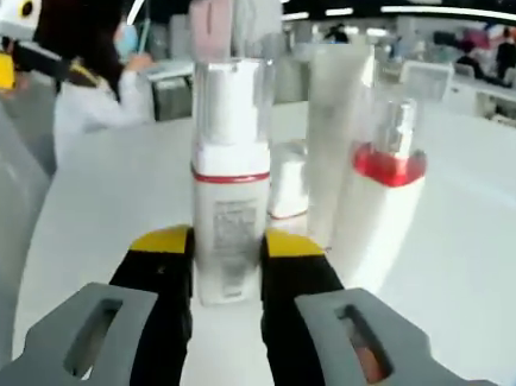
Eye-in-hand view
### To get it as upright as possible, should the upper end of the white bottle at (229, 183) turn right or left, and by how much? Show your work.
Ends: upper (229, 59); lower (229, 305)
Axis, lower to upper (right, down, forward): x=0.03, y=-0.89, z=-0.45
Up: x=0.02, y=-0.85, z=-0.53
Result: Turn it left by 1 deg.

